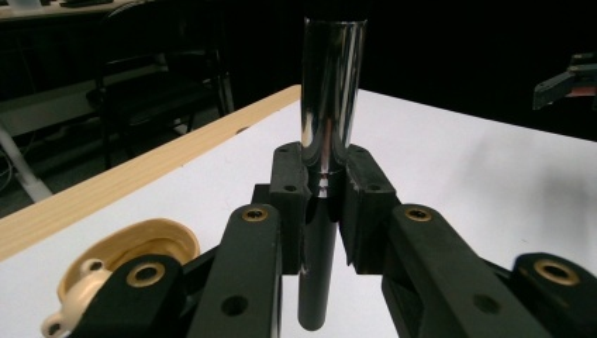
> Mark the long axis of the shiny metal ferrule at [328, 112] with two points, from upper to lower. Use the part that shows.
[333, 19] and [322, 197]
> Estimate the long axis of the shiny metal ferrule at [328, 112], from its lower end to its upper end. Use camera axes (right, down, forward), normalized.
x=0.01, y=-0.85, z=-0.53
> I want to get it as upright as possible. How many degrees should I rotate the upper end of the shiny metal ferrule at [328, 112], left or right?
turn it 1 degree right
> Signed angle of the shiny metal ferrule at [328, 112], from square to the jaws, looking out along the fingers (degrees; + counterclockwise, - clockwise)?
-1
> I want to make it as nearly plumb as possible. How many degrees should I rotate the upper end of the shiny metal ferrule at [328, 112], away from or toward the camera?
turn it 3 degrees toward the camera
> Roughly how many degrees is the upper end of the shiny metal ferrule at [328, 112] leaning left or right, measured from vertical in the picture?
4 degrees right
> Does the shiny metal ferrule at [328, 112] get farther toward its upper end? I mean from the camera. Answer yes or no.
no
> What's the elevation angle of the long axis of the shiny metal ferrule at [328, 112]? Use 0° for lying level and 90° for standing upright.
87 degrees
